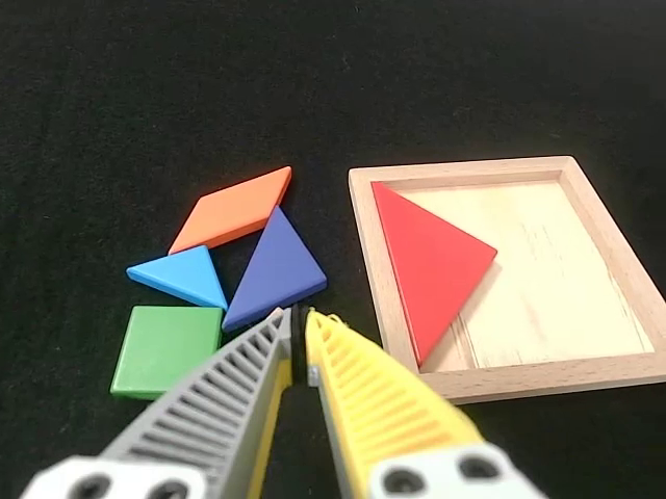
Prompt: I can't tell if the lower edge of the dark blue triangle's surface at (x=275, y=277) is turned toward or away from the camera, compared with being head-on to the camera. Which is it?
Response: toward

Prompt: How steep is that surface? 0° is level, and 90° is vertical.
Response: 1°

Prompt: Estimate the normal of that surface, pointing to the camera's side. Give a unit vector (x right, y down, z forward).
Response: x=0.07, y=-0.55, z=-0.83

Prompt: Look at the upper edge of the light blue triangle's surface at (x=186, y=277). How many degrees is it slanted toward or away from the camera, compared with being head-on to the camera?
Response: 31° away

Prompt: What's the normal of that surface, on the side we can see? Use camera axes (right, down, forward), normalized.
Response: x=0.04, y=-0.55, z=-0.83

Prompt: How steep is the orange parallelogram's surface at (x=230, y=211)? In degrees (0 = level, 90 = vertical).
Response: 5°

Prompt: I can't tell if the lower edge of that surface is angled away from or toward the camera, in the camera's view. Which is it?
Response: toward

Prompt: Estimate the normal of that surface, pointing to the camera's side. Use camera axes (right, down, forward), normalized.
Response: x=0.02, y=-0.62, z=-0.79

